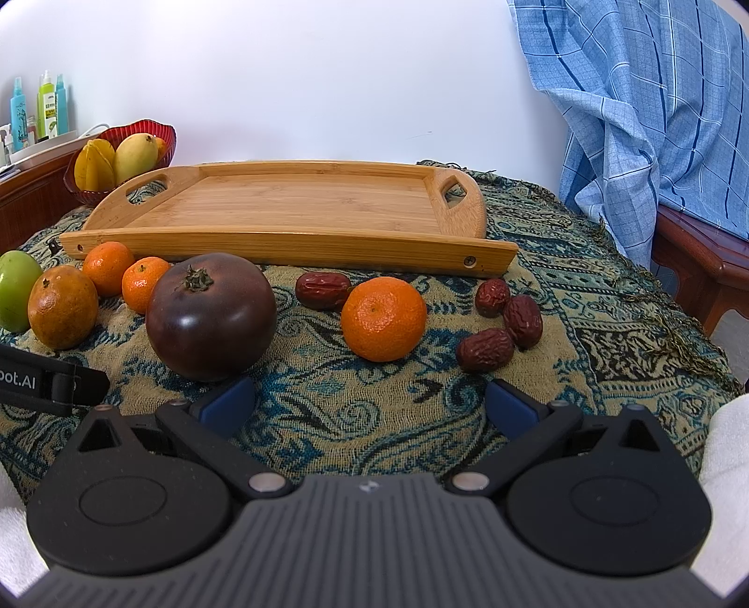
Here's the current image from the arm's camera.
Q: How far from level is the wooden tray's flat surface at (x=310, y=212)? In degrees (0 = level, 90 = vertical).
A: 6°
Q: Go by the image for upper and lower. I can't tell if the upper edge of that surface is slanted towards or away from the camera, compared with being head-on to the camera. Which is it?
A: away from the camera
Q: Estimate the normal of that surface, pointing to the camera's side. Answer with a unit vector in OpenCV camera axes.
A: [0.04, -0.84, -0.54]
